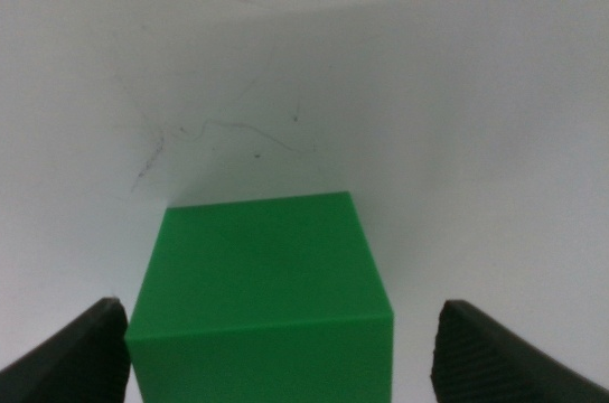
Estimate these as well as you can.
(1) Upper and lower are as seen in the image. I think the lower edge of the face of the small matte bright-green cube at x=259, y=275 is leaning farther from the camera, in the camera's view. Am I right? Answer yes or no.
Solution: no
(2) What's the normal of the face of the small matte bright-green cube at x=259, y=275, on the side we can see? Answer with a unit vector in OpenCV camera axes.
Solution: (-0.04, -0.89, -0.46)
